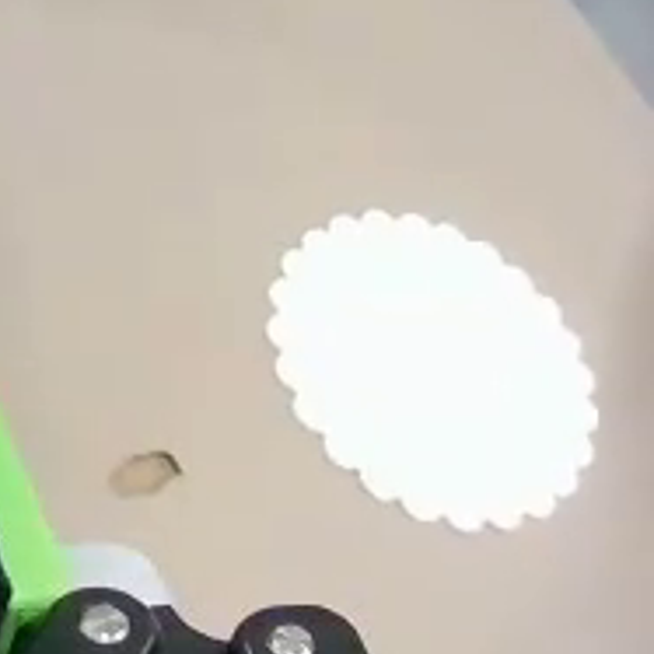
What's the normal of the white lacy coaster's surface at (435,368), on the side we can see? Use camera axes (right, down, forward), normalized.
[0.38, -0.63, -0.67]
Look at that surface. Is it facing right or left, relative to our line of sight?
Right
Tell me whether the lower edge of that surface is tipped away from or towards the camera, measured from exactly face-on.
Towards
